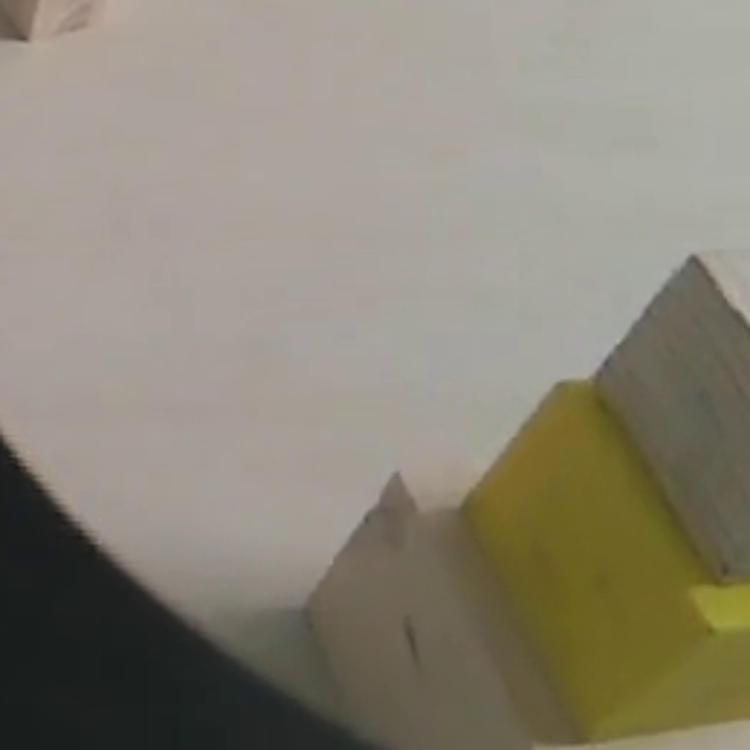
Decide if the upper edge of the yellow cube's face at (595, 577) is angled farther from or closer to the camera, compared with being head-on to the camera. Closer.
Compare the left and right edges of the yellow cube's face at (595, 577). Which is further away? Left.
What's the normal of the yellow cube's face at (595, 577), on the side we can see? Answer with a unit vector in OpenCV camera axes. (-0.85, 0.11, -0.51)
